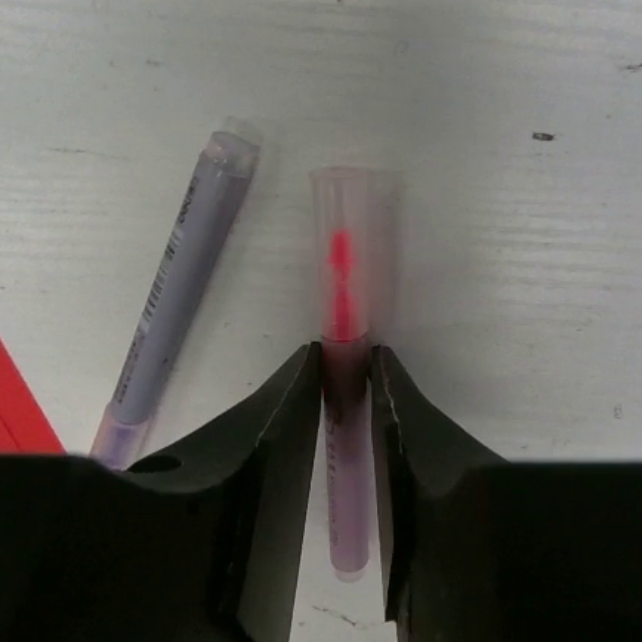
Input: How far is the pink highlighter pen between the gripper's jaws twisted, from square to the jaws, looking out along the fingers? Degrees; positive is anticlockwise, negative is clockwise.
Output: 1
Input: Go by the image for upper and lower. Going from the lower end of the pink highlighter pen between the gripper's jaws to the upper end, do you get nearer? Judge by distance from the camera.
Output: Yes.
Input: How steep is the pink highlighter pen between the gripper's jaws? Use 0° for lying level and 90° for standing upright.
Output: 1 deg.
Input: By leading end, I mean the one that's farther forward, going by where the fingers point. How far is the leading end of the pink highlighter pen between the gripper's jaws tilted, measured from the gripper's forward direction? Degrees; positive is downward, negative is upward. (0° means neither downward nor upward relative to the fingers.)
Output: -62
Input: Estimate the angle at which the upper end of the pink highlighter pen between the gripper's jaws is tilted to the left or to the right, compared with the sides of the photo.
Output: Left by 2 deg.
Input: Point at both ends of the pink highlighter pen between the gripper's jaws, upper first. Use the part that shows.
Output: (339, 167) and (350, 580)
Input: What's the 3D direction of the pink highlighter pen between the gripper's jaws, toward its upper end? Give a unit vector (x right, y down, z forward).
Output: [-0.04, -0.91, -0.42]
